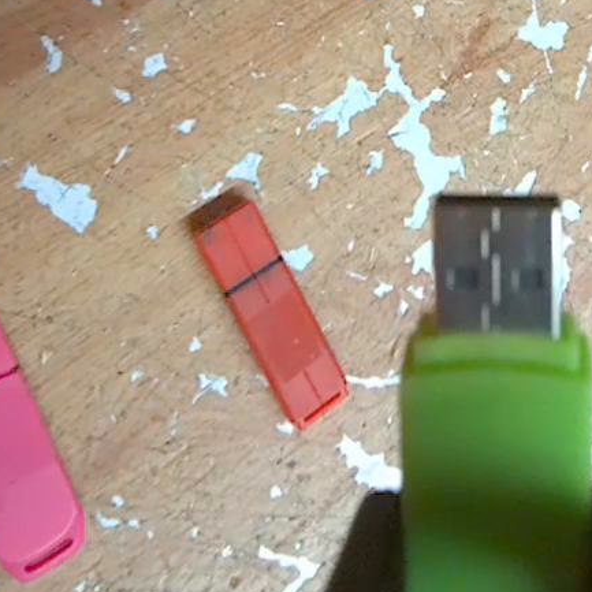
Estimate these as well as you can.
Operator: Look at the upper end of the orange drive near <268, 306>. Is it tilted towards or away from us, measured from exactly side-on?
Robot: towards
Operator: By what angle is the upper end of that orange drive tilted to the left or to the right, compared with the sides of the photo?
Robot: 26 degrees left
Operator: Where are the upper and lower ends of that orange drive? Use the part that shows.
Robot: <216, 198> and <323, 417>
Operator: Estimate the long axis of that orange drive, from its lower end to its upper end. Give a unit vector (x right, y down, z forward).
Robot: x=-0.48, y=-0.87, z=-0.15
